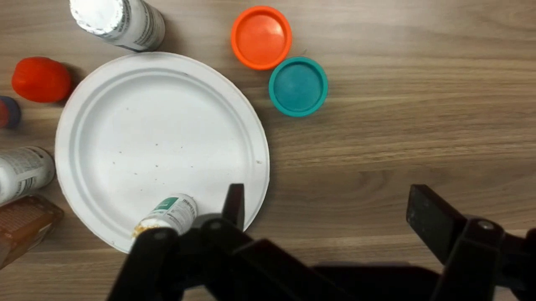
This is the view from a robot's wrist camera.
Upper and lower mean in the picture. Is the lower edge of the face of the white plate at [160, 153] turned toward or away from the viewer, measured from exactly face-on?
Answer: Away from the viewer.
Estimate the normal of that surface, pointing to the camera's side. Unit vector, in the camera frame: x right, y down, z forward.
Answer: x=0.00, y=0.22, z=-0.98
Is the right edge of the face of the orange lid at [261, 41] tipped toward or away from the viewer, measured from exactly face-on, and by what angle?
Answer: 3 deg toward the viewer.
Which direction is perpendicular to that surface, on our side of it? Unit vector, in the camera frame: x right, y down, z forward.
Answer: x=-0.03, y=0.19, z=-0.98
